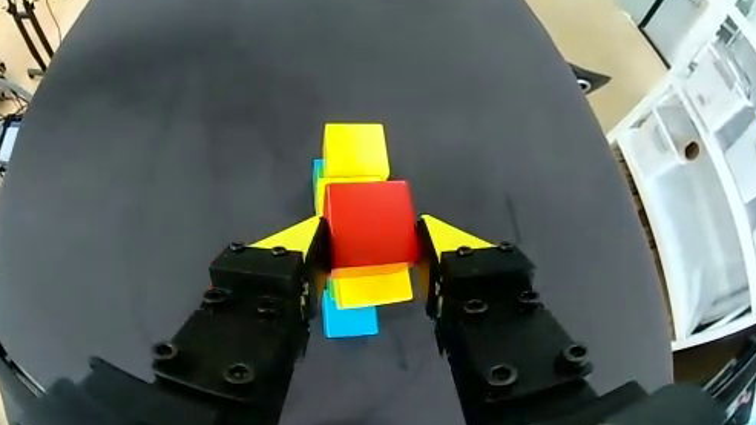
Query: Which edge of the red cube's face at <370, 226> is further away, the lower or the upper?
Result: upper
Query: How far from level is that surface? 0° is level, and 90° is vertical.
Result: 7 deg
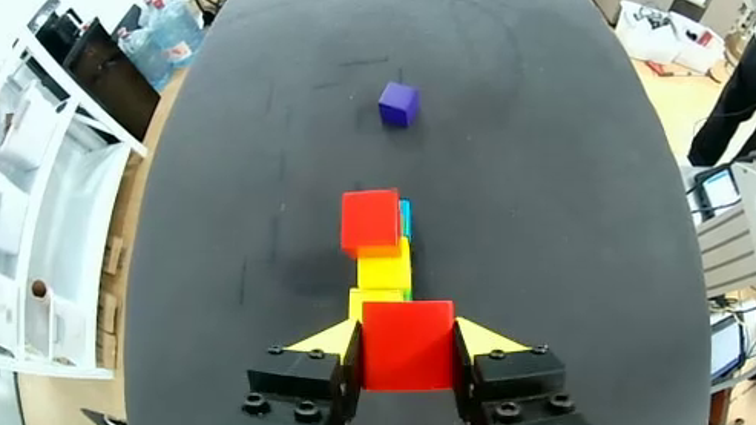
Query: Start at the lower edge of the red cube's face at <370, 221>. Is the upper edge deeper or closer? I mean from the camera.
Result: deeper
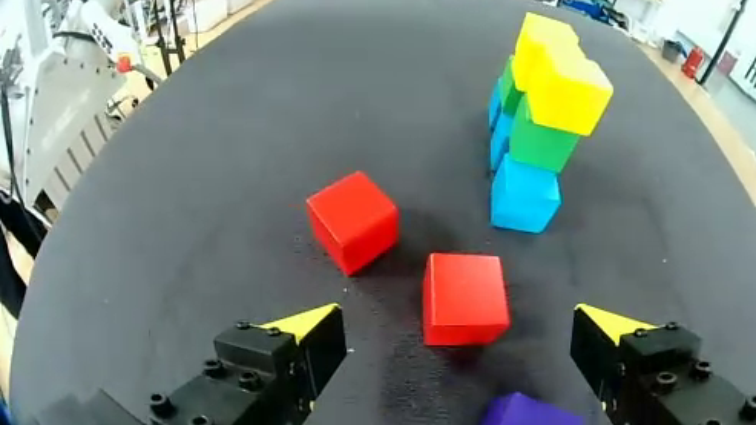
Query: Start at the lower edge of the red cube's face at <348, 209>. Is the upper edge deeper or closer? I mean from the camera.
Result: deeper
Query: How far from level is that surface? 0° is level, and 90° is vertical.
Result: 4 deg
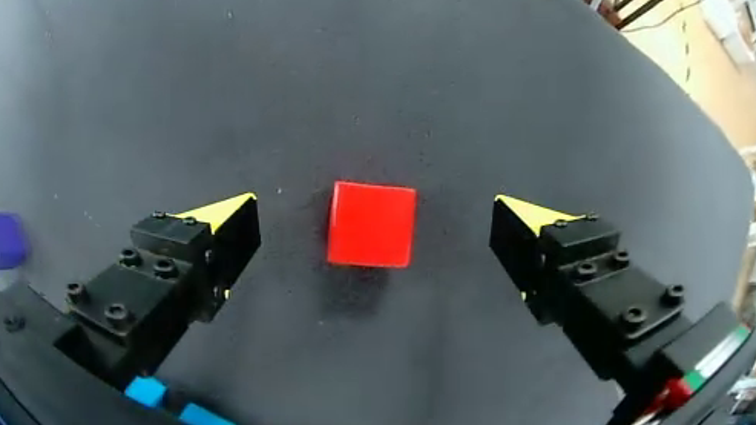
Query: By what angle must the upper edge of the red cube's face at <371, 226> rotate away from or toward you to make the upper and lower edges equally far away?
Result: turn it 7 deg away from me
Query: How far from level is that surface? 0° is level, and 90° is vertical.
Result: 1 deg
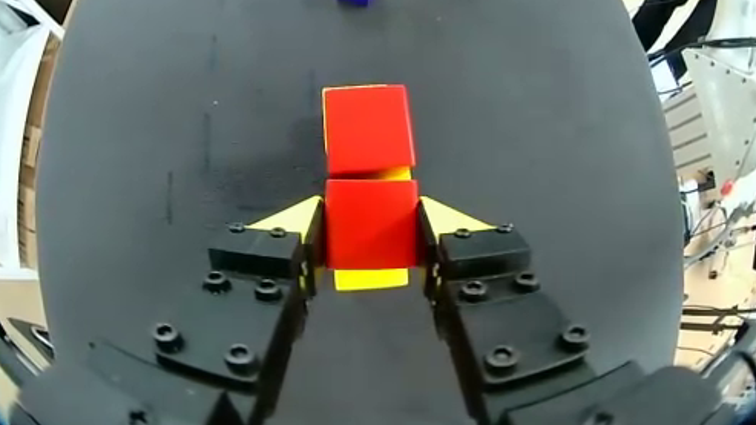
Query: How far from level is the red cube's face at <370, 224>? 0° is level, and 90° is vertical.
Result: 9 deg
